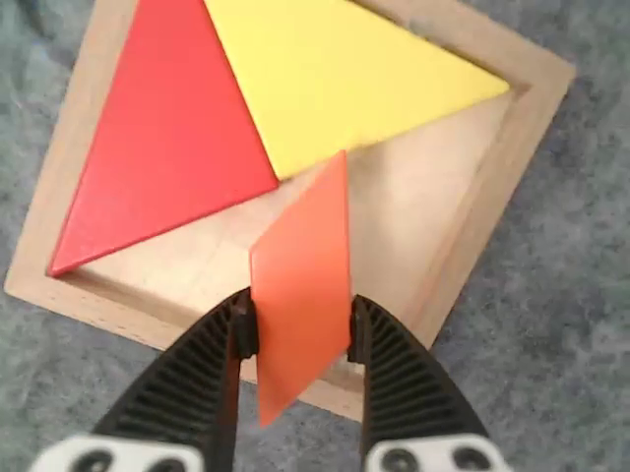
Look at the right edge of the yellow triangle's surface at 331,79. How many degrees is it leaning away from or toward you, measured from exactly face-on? away by 7 degrees
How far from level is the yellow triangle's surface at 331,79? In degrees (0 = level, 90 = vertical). 1 degree
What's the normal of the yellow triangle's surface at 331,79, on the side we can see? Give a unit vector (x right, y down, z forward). (0.08, 0.21, -0.98)
